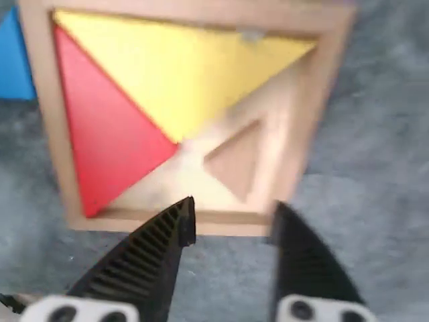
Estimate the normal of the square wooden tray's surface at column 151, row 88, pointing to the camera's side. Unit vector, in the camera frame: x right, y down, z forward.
(0.01, 0.54, -0.84)
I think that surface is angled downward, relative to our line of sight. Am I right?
yes
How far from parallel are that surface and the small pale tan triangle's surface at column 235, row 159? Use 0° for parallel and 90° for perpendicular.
6°
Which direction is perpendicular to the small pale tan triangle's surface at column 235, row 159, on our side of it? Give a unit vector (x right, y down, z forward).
(-0.07, 0.48, -0.87)
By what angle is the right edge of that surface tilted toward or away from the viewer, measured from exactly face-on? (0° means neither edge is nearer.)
0°
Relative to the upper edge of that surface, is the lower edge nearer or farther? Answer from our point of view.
farther
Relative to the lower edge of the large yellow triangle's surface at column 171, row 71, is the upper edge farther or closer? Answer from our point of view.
closer
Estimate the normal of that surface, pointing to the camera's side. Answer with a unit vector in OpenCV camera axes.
(0.01, 0.53, -0.85)
